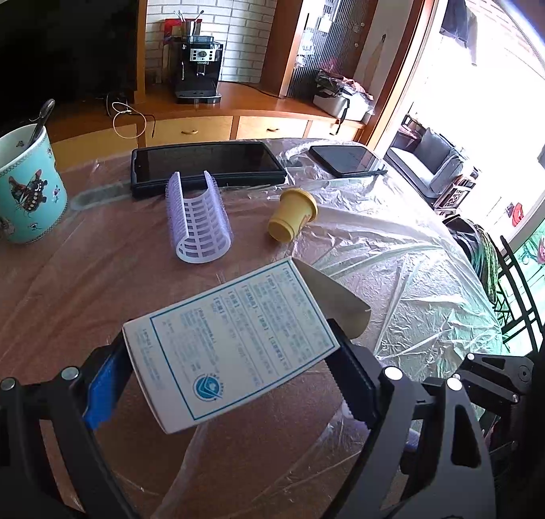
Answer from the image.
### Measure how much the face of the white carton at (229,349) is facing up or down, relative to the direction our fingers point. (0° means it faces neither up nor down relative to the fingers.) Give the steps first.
Normal (right, down, forward): (0.24, -0.44, -0.87)
Fingers: (-0.17, -0.25, 0.95)
Result: Up by 41 deg

